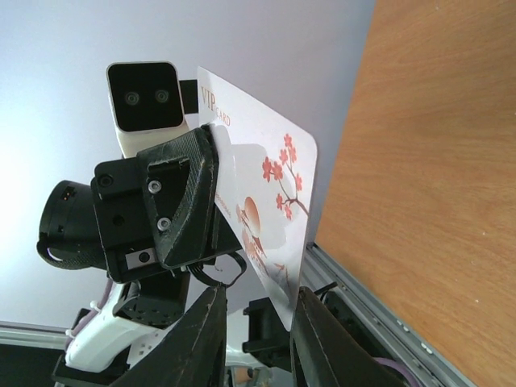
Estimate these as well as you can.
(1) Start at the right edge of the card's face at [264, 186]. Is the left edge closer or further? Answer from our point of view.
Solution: Further.
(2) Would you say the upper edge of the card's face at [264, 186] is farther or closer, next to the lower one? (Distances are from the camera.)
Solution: Closer.
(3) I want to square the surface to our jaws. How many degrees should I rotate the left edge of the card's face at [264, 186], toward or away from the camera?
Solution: Turn it toward the camera by 64°.
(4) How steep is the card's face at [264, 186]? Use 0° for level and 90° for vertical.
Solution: 25°.
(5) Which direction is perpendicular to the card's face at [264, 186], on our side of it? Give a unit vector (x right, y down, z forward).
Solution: [-0.90, 0.19, -0.39]
